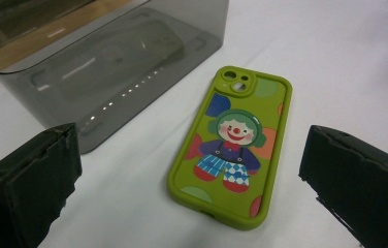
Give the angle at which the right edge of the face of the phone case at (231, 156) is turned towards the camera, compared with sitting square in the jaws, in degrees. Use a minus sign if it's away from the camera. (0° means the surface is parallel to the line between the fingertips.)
4
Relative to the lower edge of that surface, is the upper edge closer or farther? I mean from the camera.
farther
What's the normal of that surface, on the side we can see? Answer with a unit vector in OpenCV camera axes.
x=0.02, y=-0.58, z=-0.81
